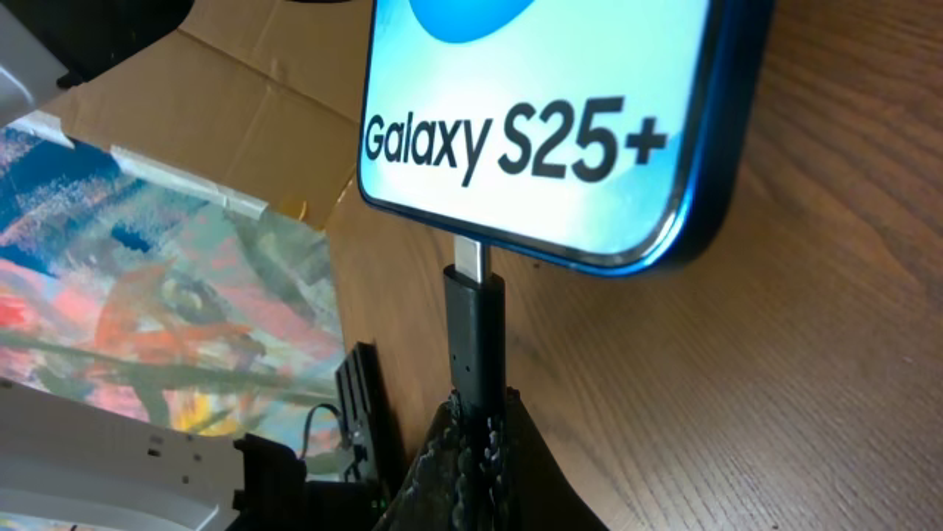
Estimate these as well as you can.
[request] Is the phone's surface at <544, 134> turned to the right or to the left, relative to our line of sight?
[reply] to the left
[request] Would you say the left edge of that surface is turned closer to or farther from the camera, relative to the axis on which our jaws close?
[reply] farther from the camera
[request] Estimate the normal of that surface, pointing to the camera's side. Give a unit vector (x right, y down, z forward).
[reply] [-0.75, -0.06, -0.66]
